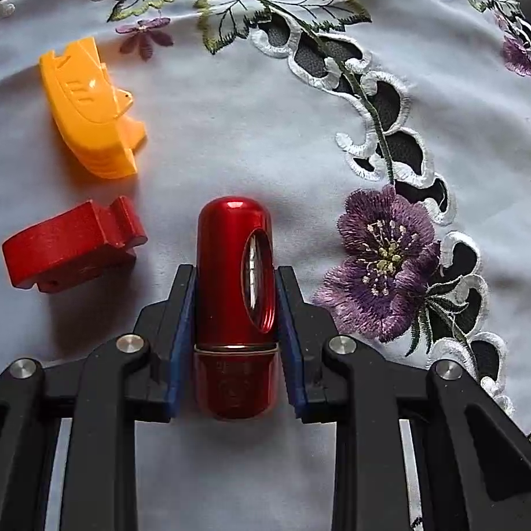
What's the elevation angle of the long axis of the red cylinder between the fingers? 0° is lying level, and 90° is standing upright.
2°.
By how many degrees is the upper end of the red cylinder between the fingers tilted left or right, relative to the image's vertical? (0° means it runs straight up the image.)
1° left.
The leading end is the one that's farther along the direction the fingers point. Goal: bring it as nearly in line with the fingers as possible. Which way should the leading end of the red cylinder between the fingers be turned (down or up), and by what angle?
Turn it 54° down.
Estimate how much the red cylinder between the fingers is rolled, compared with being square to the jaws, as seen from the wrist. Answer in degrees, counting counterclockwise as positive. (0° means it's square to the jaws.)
1
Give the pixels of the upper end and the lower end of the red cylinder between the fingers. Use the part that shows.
234,196 and 238,418
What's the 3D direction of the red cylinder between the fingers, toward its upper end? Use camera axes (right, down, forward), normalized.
(-0.04, -0.99, 0.14)
